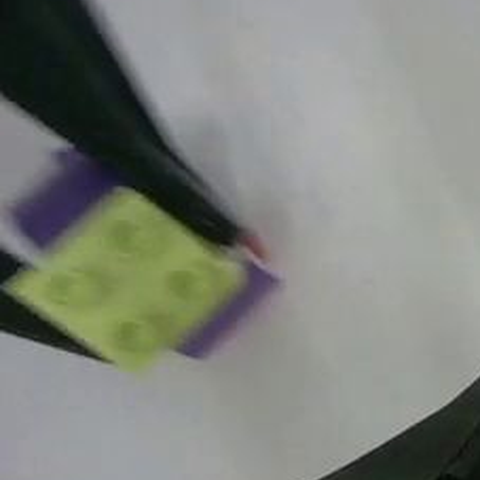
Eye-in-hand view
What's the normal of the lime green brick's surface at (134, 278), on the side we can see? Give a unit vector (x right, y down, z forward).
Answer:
[-0.03, 0.14, -0.99]
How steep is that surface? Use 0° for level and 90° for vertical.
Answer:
36 degrees
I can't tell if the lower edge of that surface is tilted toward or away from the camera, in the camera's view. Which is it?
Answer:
Away
